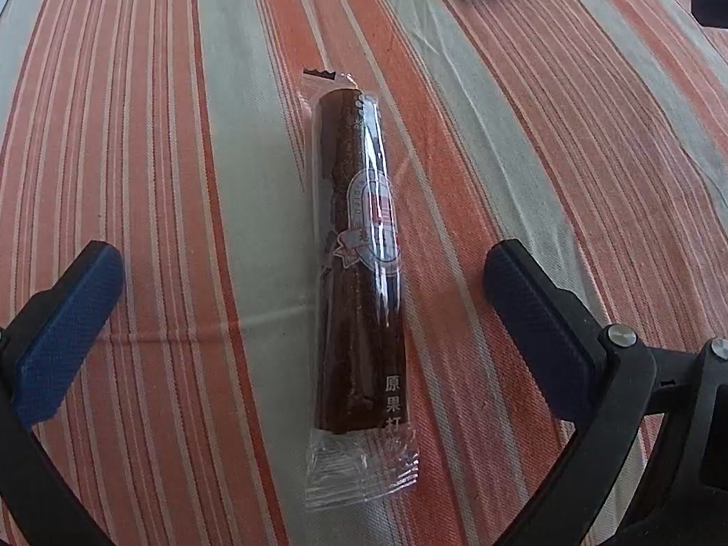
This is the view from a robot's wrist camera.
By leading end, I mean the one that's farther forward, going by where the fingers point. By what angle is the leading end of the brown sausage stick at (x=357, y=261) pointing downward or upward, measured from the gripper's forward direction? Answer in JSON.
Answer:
{"direction": "up", "degrees": 42}
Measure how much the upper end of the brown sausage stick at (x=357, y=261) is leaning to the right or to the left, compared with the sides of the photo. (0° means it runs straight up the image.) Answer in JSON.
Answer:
{"direction": "left", "degrees": 3}
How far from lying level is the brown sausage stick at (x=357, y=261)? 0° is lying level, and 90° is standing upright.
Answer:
3 degrees
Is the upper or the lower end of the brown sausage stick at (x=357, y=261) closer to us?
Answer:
lower
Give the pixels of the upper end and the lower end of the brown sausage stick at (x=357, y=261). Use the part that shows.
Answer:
(x=346, y=88) and (x=362, y=432)
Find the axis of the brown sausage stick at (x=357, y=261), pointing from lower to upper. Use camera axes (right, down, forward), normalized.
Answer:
(-0.06, -0.98, 0.21)
